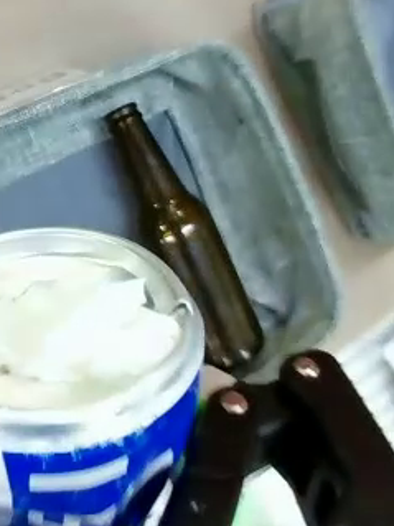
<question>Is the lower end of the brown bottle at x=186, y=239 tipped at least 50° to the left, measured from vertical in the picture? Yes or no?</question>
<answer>no</answer>
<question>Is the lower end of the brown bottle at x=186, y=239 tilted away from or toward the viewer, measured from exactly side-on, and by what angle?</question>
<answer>5° away</answer>
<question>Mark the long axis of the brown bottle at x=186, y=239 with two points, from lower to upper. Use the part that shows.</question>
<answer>x=255, y=370 and x=113, y=111</answer>
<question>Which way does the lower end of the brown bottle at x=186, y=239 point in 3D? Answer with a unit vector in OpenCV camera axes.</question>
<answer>(0.48, 0.87, 0.12)</answer>
